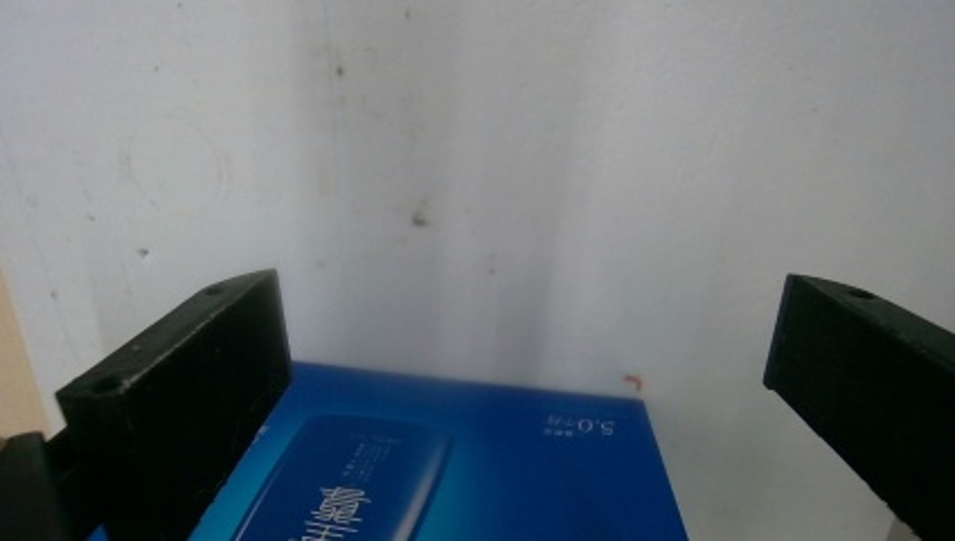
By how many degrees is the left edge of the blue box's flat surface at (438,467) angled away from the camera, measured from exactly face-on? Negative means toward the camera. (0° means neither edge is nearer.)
-1

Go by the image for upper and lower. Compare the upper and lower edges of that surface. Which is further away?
the upper edge

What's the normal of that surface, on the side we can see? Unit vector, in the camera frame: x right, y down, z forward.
x=0.05, y=-0.94, z=-0.32

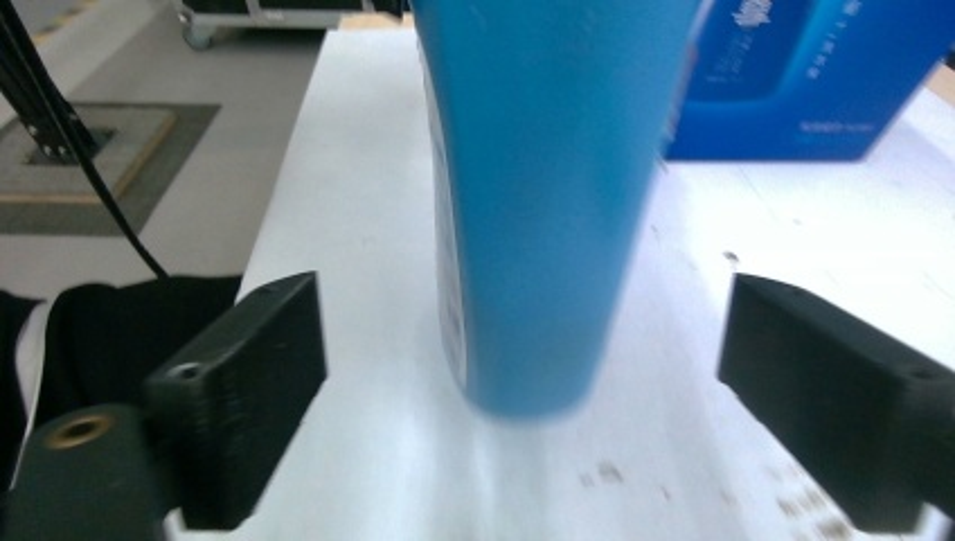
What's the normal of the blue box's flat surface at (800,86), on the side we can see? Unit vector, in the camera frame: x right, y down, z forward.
x=0.06, y=0.75, z=-0.66

